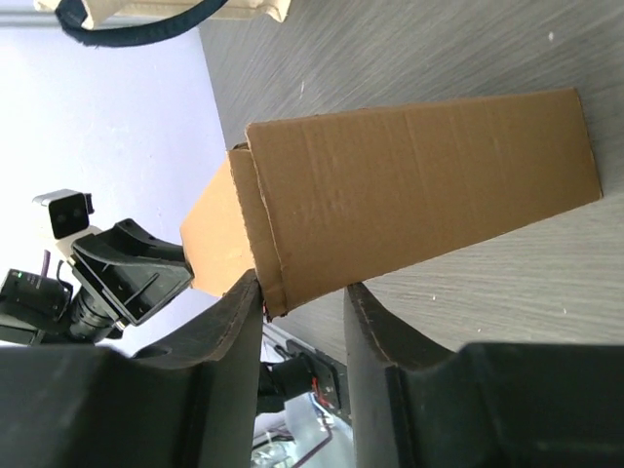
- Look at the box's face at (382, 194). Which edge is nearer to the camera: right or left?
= the left edge
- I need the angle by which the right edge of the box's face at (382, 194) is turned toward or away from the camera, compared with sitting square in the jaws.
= 22 degrees away from the camera
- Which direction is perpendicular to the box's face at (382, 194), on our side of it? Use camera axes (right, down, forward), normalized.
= x=0.38, y=-0.02, z=-0.93
